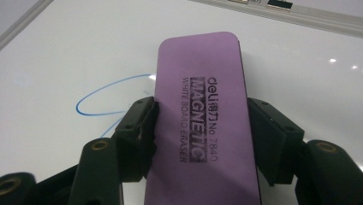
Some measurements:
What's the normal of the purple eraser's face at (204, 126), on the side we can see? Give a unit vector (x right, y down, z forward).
x=-0.16, y=-0.34, z=-0.93

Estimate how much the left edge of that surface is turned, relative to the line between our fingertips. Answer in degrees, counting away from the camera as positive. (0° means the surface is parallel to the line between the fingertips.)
10

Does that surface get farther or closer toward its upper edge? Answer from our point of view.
Farther.

